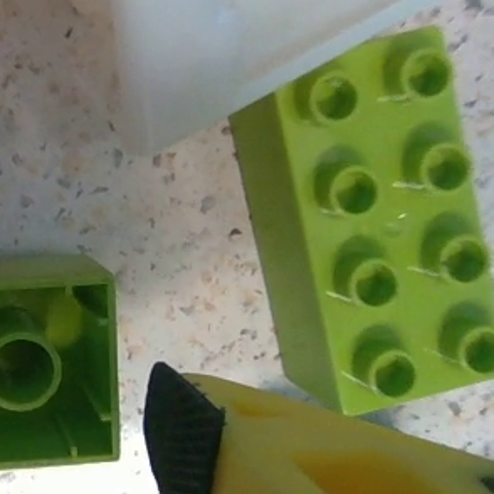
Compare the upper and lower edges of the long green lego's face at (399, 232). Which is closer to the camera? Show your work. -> Normal (right, down, forward): x=0.40, y=0.17, z=-0.90
Result: upper
